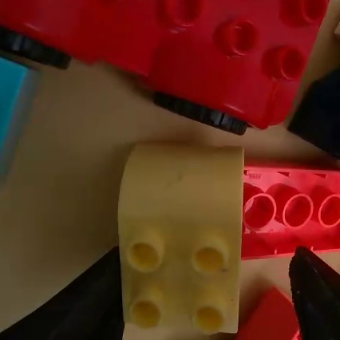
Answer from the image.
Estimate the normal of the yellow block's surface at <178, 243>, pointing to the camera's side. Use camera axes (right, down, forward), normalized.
[-0.09, 0.12, -0.99]
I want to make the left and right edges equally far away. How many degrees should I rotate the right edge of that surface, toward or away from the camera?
Turn it 4° away from the camera.
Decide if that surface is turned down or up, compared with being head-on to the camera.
Down.
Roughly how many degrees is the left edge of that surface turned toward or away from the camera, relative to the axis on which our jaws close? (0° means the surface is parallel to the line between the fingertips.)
2° toward.
